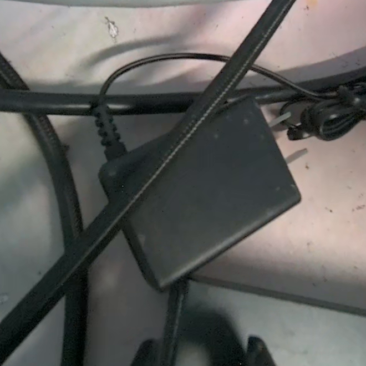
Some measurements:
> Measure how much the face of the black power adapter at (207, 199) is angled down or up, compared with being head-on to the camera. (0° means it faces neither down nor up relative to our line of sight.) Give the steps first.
Normal (right, down, forward): [0.24, -0.11, -0.96]
Result: up by 4 deg
